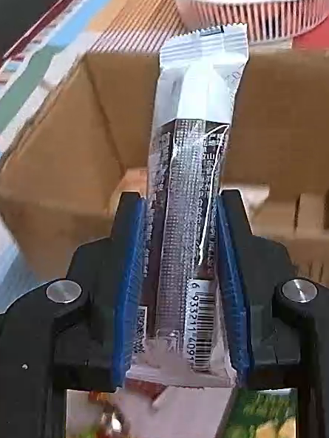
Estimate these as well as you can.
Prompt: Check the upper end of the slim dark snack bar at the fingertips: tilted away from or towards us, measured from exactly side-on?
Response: away from us

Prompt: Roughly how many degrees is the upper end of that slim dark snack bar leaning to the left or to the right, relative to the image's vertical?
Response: 5° to the right

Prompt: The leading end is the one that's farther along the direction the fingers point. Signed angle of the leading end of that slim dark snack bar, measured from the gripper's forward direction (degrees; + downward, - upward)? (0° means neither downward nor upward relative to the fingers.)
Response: -42

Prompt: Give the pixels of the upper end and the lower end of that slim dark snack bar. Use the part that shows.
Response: [203, 21] and [169, 383]

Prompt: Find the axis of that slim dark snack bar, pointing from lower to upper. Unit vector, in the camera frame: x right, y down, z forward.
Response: x=0.11, y=-0.96, z=0.26

